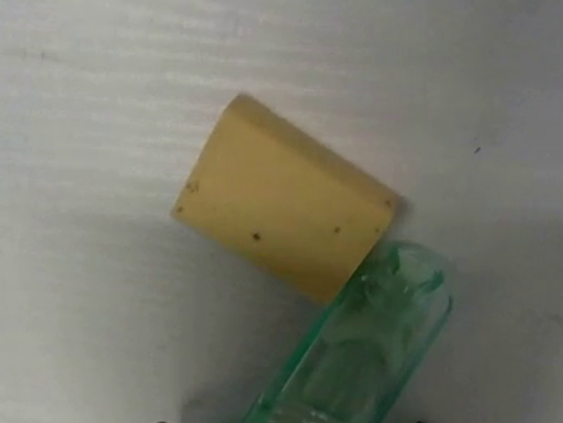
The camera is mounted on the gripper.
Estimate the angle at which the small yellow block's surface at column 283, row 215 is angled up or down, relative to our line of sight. down by 22 deg
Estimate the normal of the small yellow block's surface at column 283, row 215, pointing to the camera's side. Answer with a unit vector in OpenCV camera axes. [-0.17, 0.36, -0.92]
